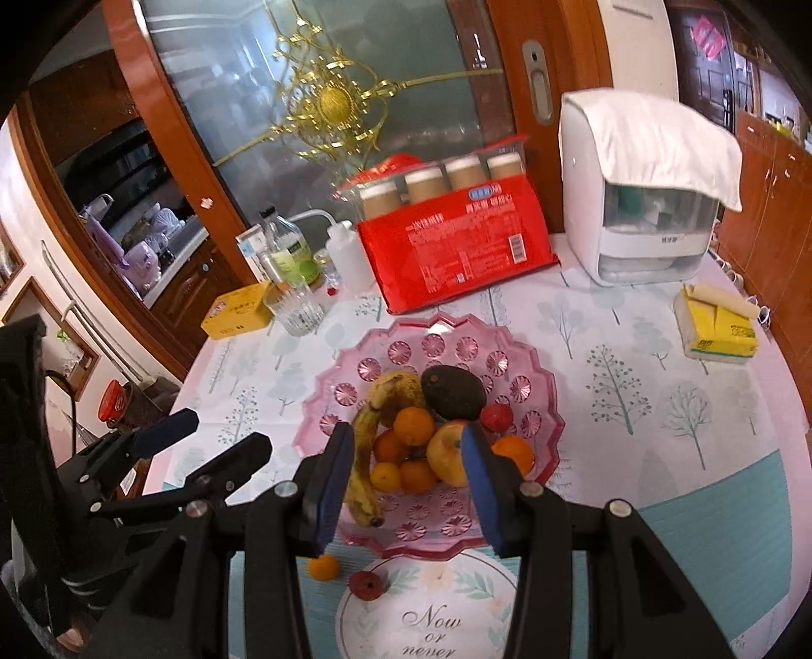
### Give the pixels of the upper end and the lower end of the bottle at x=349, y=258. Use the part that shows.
x=334, y=224 and x=364, y=292

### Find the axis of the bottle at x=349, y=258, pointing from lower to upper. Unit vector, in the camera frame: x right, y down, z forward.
x=-0.28, y=-0.75, z=-0.60

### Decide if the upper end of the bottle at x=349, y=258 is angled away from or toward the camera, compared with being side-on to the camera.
Toward

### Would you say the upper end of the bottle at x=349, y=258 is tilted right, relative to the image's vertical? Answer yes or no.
No

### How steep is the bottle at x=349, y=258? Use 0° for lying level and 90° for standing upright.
82°

